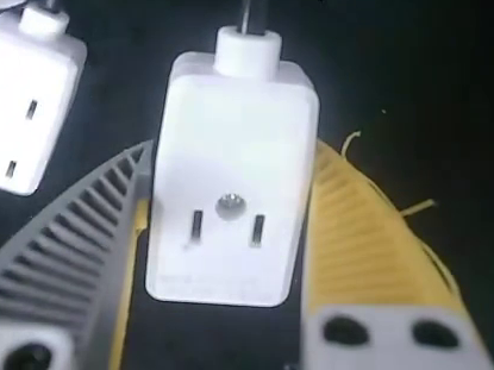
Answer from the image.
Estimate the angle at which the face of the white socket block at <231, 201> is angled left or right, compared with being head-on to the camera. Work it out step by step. Normal (right, down, forward): [0.08, 0.43, -0.90]
Result: Right by 4°
